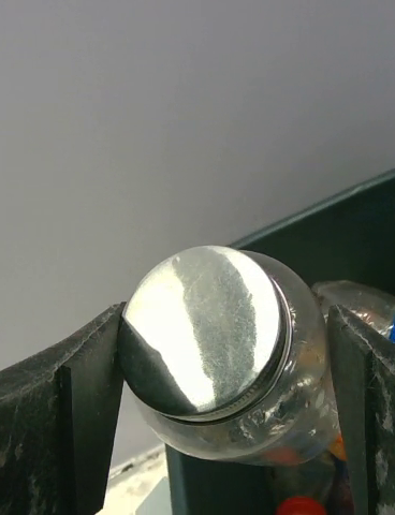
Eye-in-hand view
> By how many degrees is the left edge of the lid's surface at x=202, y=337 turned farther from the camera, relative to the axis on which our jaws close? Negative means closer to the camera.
16
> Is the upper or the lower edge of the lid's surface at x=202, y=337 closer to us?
Lower.
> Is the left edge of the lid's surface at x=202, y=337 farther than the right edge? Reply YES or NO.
YES
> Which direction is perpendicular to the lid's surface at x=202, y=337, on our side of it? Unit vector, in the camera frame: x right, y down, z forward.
x=-0.40, y=-0.42, z=-0.81
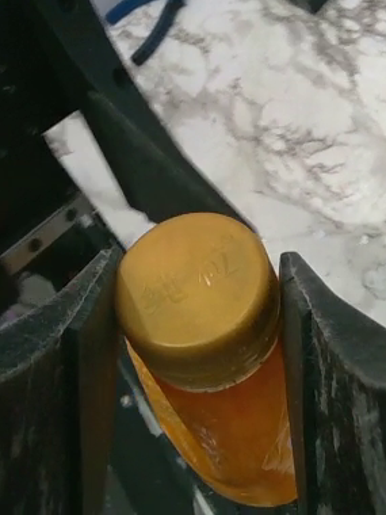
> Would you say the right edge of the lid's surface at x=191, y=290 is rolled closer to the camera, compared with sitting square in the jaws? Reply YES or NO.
YES
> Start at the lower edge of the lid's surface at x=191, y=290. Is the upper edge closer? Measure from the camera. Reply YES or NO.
NO
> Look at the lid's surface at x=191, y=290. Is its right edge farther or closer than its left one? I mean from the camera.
Closer.
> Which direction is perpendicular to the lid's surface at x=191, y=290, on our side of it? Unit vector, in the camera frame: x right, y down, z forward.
x=-0.21, y=-0.53, z=-0.82
